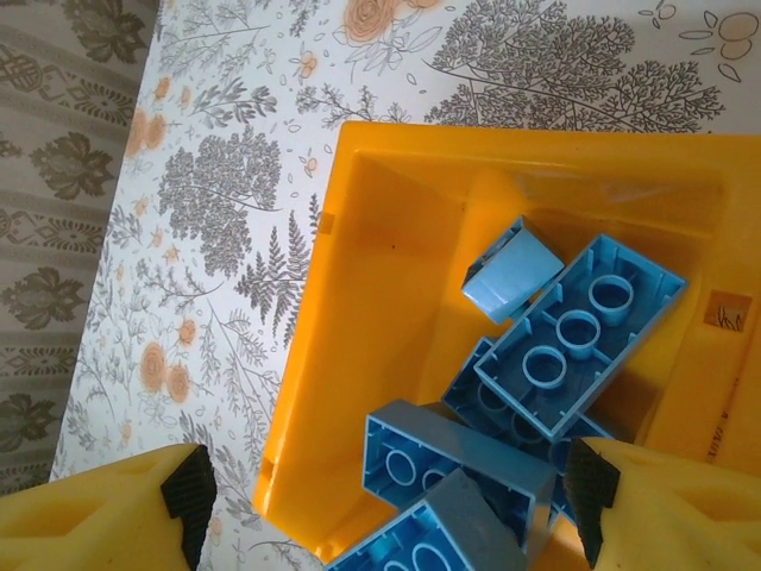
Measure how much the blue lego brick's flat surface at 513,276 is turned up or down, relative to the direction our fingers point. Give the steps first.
Normal (right, down, forward): (-0.38, 0.17, -0.91)
Fingers: (0.00, -0.42, 0.91)
Result: Up by 15 degrees
